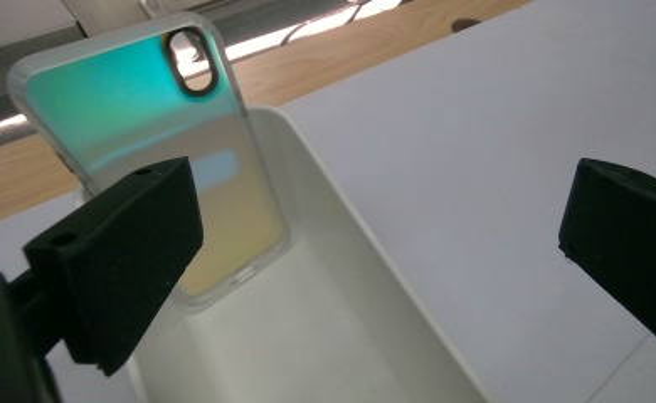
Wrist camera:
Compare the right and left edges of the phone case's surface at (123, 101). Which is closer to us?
The left edge

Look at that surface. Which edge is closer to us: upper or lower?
The upper edge

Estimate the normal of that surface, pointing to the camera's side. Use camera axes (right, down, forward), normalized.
[0.63, 0.58, -0.51]

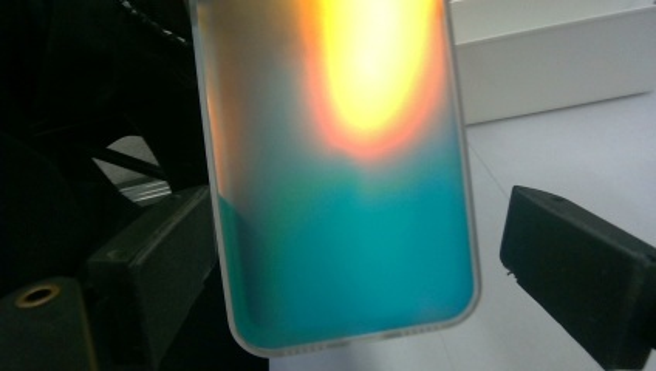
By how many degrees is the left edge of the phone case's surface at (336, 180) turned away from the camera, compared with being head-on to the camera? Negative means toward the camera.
-4

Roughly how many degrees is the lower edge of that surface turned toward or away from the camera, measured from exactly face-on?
Toward the camera by 1°

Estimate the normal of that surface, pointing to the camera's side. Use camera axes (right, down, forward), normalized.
[0.05, 0.00, -1.00]

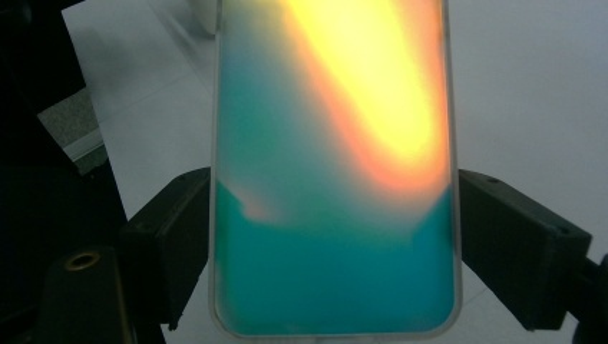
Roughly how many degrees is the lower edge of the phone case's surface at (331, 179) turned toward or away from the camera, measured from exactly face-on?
Toward the camera by 4°

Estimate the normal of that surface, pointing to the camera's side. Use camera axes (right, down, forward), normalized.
[-0.01, -0.09, -1.00]

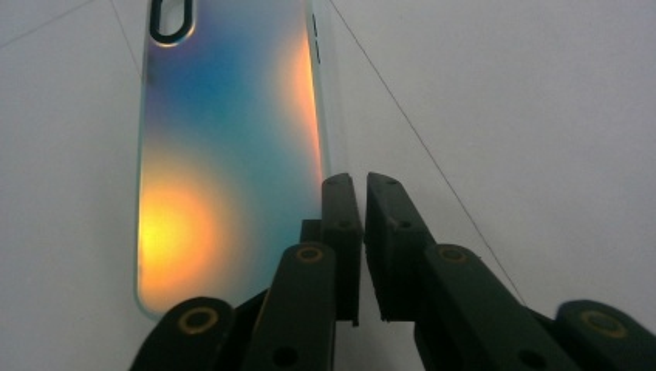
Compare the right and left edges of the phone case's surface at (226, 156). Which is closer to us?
The right edge

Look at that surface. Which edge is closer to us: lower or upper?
The lower edge

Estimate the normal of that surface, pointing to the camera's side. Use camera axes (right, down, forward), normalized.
[-0.11, -0.23, -0.97]

